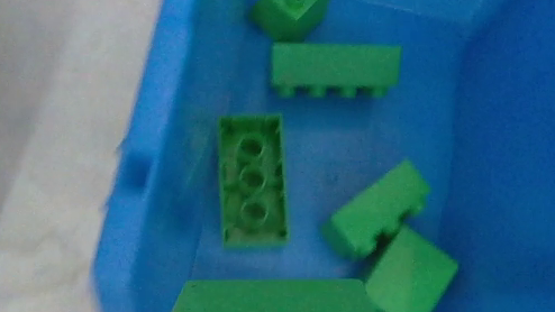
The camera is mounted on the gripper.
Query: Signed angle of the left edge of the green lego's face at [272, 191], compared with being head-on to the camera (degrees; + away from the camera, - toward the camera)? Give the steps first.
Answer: Normal (right, down, forward): [0.08, -0.30, -0.95]
Result: -4
